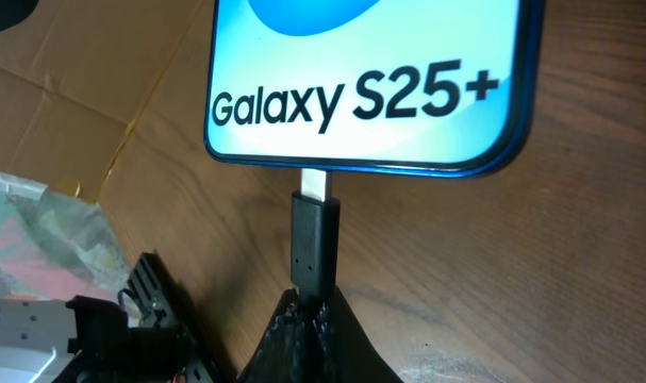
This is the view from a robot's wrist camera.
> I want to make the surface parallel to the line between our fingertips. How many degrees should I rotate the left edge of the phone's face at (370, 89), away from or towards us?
Turn it 34° towards us
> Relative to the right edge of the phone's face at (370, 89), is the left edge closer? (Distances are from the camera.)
Nope
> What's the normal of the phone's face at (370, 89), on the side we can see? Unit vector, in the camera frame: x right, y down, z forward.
x=-0.51, y=-0.06, z=-0.86
